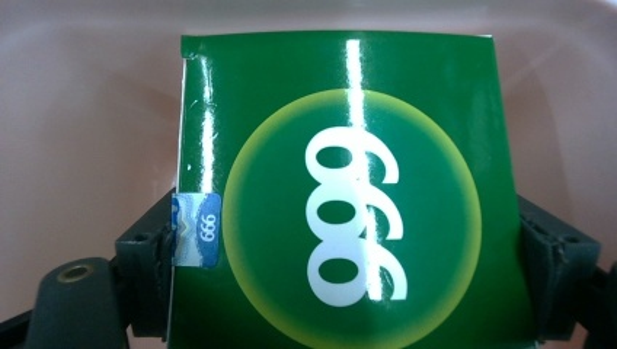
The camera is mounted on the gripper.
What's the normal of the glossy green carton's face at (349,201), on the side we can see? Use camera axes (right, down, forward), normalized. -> x=0.01, y=-0.16, z=-0.99
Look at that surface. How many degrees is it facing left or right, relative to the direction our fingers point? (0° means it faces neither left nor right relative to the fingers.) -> 0°
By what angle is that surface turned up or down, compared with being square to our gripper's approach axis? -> 27° up
